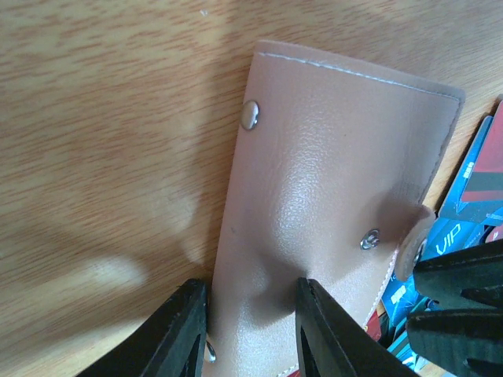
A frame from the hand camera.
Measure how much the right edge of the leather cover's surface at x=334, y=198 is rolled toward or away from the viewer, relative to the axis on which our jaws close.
Away by 31°
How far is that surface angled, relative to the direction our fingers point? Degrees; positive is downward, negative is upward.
2
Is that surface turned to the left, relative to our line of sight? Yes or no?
No
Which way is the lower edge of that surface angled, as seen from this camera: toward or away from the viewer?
Away
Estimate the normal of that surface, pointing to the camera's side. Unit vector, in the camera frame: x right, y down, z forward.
[0.50, 0.41, -0.76]
